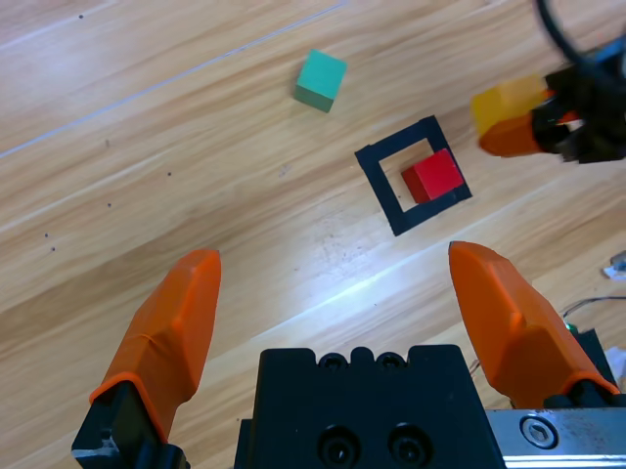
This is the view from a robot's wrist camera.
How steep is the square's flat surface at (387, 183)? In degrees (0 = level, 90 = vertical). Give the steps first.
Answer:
Normal (right, down, forward): [0.10, -0.02, -0.99]
Up: [0.10, -0.02, -0.99]
Result: 0 degrees
